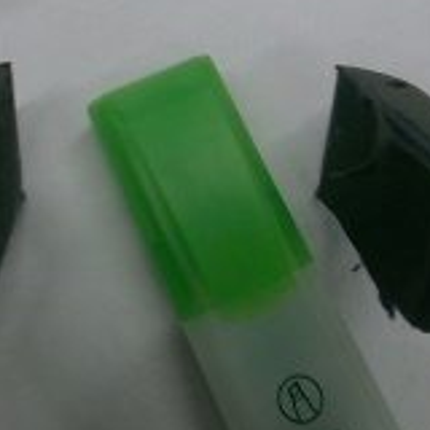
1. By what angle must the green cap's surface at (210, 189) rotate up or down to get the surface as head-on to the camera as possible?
Turn it 11 degrees down.
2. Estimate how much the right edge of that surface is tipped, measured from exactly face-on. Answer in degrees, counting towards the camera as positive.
-9
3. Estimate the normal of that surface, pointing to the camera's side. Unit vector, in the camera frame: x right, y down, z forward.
x=0.16, y=-0.14, z=-0.98
